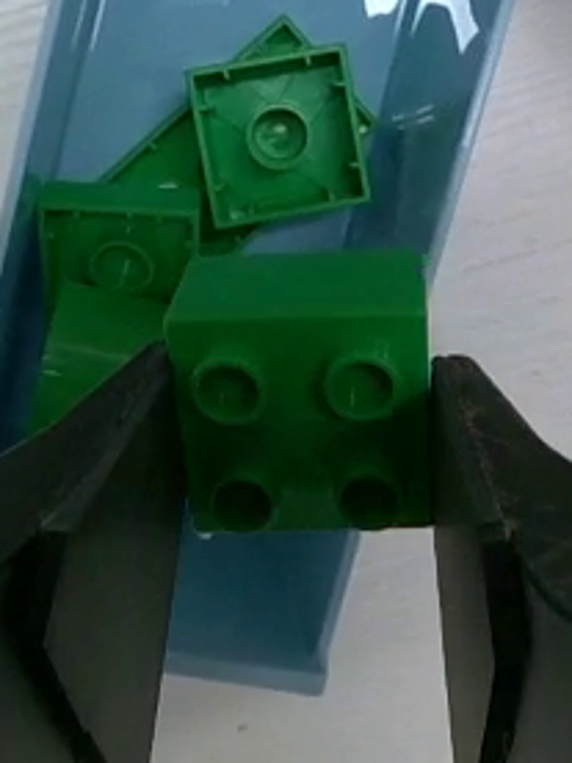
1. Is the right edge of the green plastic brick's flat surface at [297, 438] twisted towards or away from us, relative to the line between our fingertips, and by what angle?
towards us by 2°
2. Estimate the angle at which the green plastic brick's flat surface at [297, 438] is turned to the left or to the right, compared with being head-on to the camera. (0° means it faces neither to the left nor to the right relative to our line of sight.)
to the left by 6°
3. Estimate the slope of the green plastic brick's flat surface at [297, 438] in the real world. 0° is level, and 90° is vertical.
17°
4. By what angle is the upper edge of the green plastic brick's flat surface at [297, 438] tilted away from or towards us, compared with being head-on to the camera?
towards us by 32°
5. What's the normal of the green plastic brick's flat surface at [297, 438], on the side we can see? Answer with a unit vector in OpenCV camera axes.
(-0.09, 0.48, -0.87)
